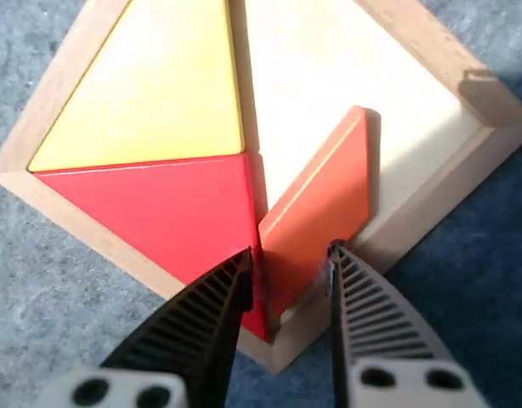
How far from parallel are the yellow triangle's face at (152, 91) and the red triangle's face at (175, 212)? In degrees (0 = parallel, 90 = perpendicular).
3°

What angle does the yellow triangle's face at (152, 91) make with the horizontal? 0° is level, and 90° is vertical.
1°

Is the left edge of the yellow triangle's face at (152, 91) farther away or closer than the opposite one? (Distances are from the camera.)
farther away

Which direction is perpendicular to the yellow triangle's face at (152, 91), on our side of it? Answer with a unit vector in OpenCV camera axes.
(-0.09, 0.29, -0.95)

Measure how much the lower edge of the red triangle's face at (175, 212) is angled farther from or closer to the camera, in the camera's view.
21° farther from the camera

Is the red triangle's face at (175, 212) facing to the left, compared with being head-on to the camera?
yes

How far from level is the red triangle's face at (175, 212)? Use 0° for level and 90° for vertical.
1°

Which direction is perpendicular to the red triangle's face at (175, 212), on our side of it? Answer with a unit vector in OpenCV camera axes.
(-0.08, 0.33, -0.94)

